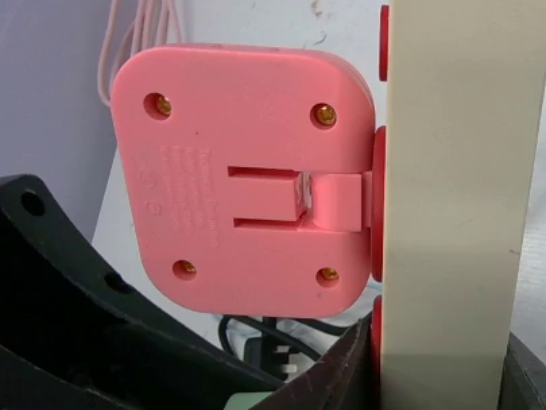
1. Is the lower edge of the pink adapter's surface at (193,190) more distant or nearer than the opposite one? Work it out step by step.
Normal (right, down, forward): [-0.29, 0.32, -0.90]
Result: More distant
